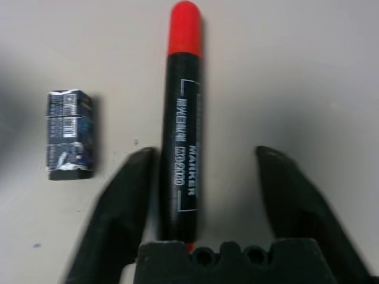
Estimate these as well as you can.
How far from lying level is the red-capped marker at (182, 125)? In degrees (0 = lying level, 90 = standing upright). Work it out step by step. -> Ends: upper (186, 0); lower (178, 243)
Axis, lower to upper (right, down, forward): (0.03, -0.99, 0.15)
Up: (0.00, -0.16, -0.99)
Result: 1 degree
